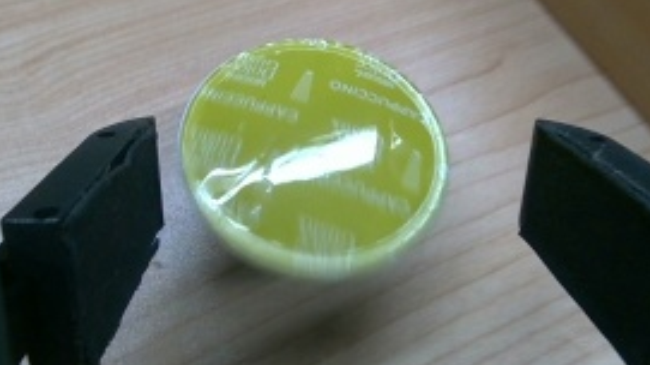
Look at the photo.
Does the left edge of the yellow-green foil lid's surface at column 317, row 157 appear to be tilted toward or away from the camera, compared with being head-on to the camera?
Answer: Toward the camera.
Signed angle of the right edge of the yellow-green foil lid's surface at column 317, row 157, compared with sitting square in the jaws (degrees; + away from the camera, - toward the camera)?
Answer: 6
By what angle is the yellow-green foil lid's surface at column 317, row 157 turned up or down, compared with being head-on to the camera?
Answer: 26 degrees up.
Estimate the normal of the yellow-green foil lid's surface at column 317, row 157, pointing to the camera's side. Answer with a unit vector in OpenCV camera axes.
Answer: (0.16, -0.40, -0.90)
